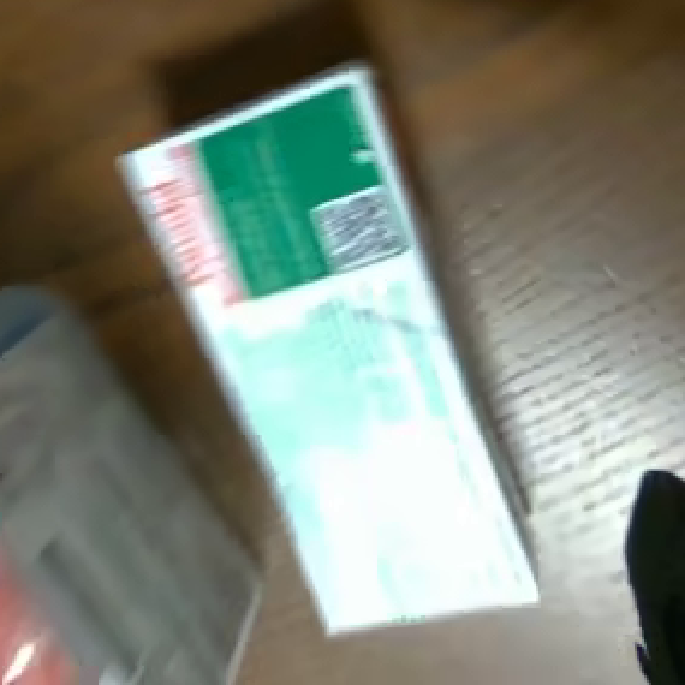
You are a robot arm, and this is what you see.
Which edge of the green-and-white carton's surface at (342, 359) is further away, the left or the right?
The left edge
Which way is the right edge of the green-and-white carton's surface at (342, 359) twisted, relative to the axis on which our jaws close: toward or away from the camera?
Toward the camera
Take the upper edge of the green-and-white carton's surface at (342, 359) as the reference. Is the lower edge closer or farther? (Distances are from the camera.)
Farther
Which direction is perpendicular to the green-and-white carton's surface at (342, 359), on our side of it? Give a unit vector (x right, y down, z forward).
(-0.21, 0.44, -0.87)
